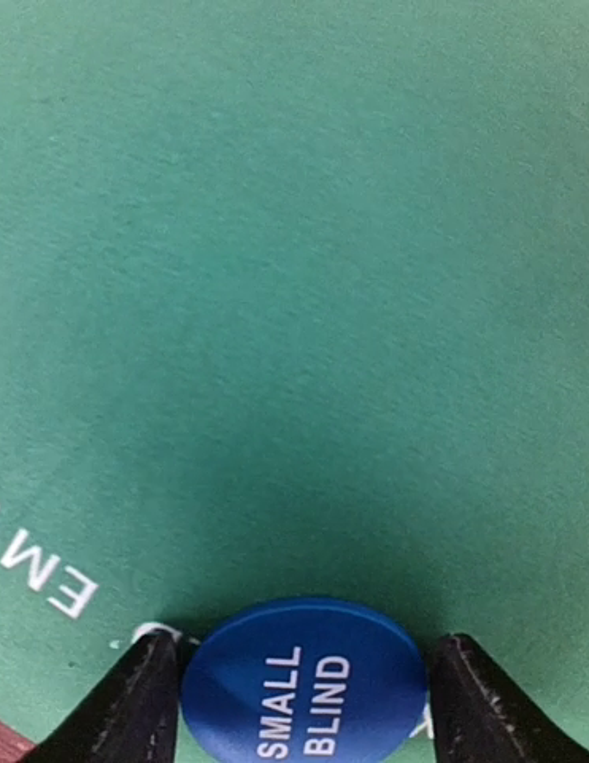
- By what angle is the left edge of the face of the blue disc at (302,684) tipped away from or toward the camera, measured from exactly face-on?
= Toward the camera by 5 degrees.
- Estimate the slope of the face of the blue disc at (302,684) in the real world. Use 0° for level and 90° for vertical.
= 9 degrees.
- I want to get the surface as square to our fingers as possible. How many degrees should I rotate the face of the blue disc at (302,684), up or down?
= Turn it down by 24 degrees.
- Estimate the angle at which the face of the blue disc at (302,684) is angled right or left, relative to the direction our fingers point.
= Right by 5 degrees.
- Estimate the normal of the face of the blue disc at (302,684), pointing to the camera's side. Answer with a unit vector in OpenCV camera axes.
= [0.06, -0.01, -1.00]
